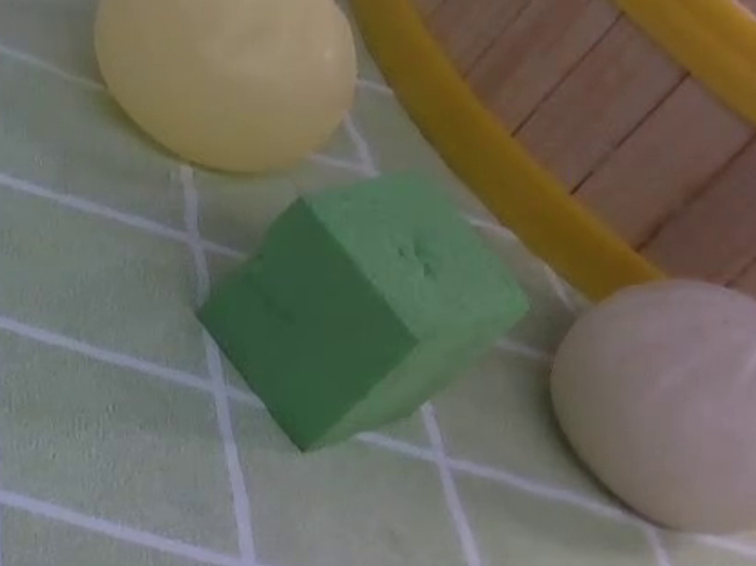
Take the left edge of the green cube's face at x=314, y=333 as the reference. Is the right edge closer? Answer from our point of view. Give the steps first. Normal (right, down, forward): (-0.55, 0.17, -0.82)
Result: yep
